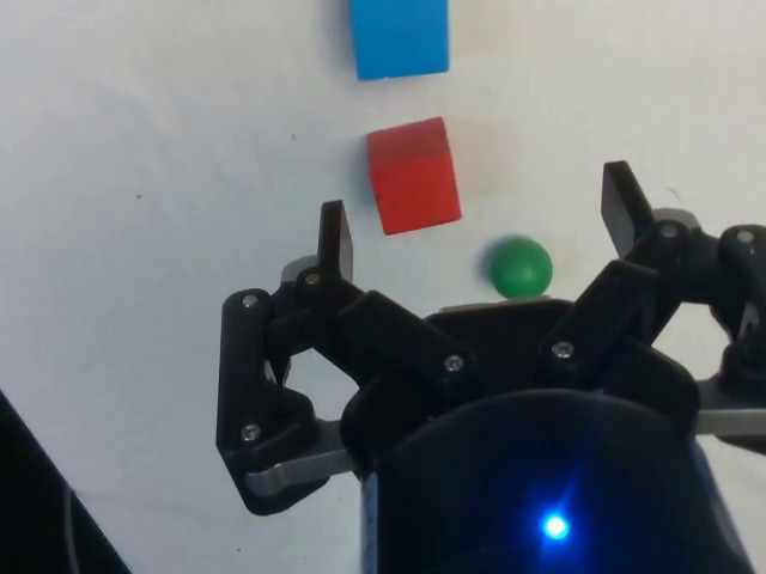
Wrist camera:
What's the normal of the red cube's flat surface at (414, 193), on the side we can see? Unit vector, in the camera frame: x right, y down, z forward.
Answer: [0.04, 0.62, -0.78]
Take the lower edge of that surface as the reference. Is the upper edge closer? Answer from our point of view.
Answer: Yes
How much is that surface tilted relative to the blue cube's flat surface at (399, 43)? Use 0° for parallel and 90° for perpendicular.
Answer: 1 degree
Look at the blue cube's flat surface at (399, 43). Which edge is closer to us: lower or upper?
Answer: Upper
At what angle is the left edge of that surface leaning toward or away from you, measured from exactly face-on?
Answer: Toward by 2 degrees
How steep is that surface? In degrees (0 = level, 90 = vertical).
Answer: 2 degrees
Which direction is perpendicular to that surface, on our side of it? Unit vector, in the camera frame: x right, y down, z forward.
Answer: [0.02, 0.63, -0.78]
